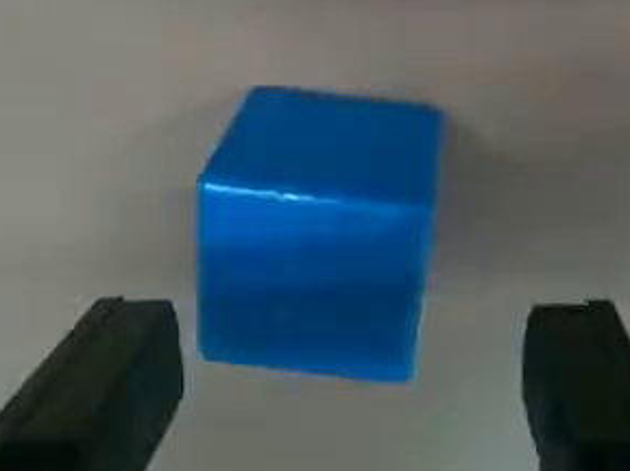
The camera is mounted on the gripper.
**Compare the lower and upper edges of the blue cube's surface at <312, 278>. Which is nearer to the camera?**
upper

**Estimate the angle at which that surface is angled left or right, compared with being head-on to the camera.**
left by 12 deg

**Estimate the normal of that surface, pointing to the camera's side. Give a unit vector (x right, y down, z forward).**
(-0.17, 0.56, -0.82)

